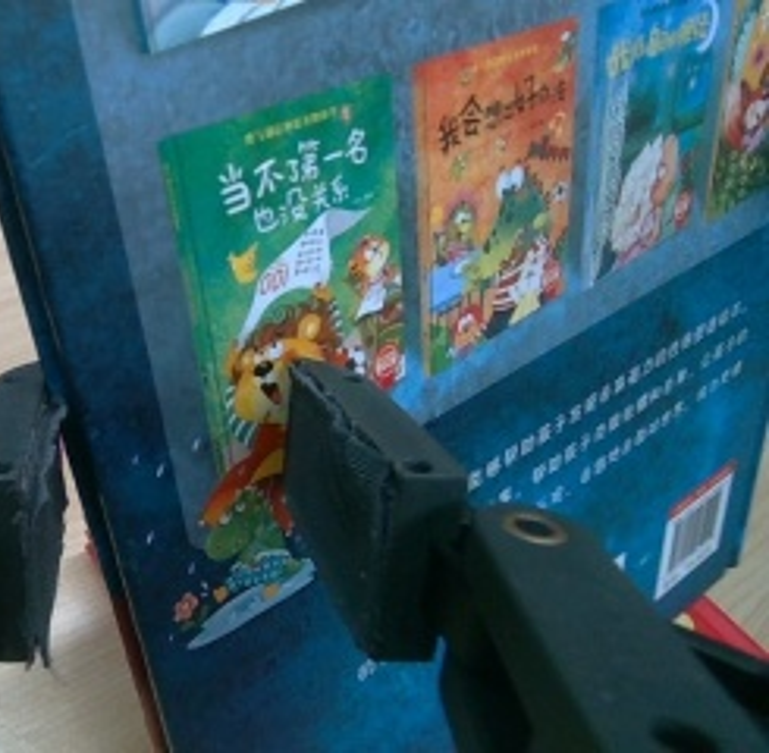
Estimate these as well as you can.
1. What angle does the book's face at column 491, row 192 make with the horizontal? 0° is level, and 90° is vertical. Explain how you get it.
Normal (right, down, forward): x=0.74, y=0.24, z=-0.63
Up: x=0.36, y=-0.63, z=-0.69
Result: 57°
